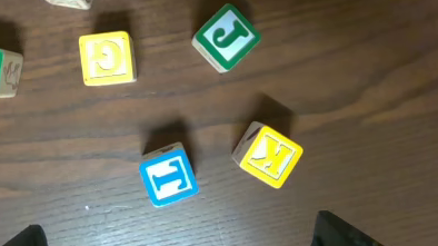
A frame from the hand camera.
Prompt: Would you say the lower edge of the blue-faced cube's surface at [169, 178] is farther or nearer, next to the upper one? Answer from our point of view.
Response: Farther

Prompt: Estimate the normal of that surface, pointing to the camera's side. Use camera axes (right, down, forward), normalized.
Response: [0.12, 0.08, -0.99]

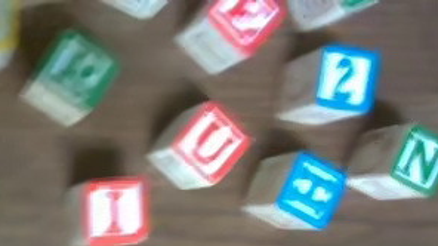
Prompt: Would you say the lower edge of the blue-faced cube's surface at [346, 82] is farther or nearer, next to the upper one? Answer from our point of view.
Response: Nearer

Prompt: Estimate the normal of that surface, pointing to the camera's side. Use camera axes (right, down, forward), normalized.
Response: [0.49, -0.16, -0.85]

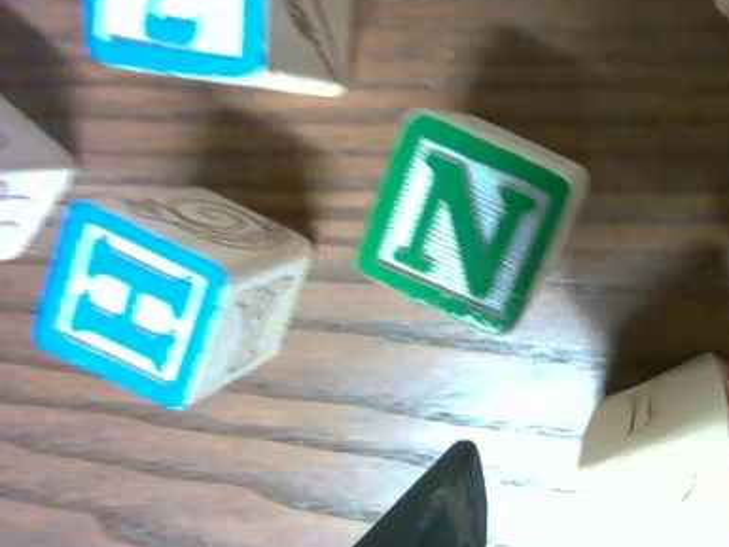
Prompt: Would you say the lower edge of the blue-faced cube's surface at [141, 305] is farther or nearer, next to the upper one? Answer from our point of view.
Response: Farther

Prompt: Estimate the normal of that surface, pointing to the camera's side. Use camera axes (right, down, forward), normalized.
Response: [-0.41, 0.20, -0.89]

